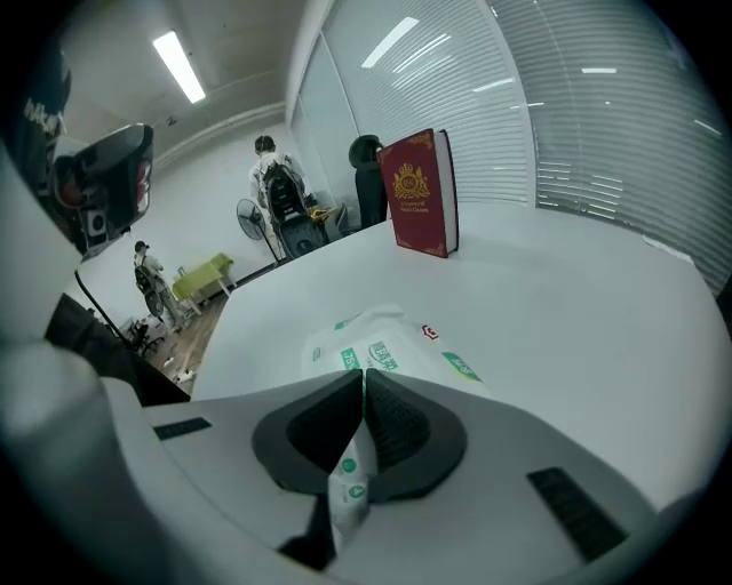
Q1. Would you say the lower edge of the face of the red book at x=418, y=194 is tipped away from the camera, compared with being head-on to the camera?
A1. Yes.

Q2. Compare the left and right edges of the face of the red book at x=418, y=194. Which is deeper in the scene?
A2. The left edge.

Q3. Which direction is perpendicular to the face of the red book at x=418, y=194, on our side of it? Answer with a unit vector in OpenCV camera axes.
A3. [-0.84, 0.46, -0.28]

